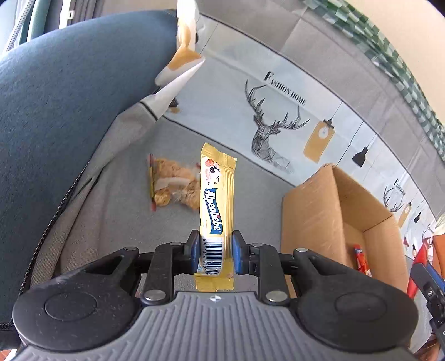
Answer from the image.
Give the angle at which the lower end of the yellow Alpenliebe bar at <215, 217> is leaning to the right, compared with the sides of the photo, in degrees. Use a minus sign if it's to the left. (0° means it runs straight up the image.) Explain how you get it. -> Ends: lower <215, 291>; upper <216, 143>
Result: -1
